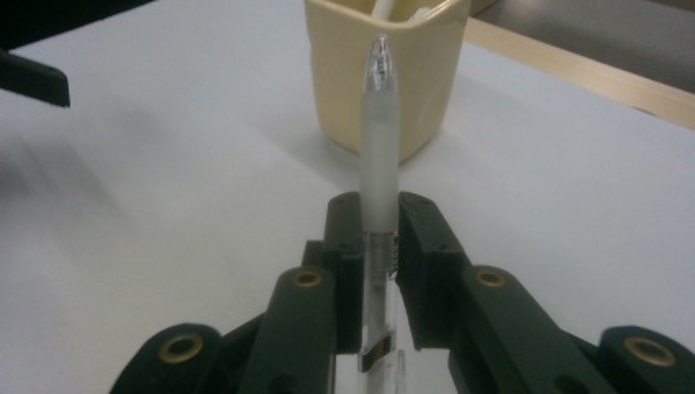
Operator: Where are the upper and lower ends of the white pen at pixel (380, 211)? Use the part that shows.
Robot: (381, 35) and (378, 393)
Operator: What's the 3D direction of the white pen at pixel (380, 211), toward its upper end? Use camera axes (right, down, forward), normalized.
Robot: [0.00, -0.99, -0.13]
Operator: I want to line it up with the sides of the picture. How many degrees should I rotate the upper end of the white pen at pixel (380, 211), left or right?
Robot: turn it 1 degree left
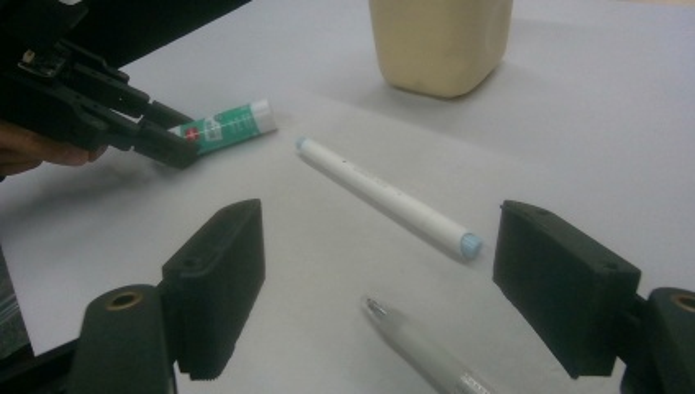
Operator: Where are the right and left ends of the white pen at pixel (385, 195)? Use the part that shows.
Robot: (478, 251) and (297, 142)
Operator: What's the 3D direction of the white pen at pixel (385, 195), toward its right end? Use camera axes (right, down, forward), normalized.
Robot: [0.67, 0.44, -0.60]
